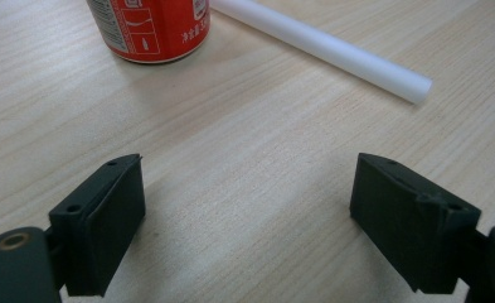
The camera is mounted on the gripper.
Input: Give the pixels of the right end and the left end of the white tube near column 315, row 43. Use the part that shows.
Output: column 430, row 91 and column 210, row 0
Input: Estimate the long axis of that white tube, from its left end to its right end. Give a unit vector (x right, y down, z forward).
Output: [0.85, 0.48, -0.21]
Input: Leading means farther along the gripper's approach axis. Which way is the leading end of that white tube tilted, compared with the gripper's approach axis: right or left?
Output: Left.
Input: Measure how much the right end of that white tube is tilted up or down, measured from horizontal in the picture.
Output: Down by 22 degrees.
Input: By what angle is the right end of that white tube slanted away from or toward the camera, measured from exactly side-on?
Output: Toward by 11 degrees.
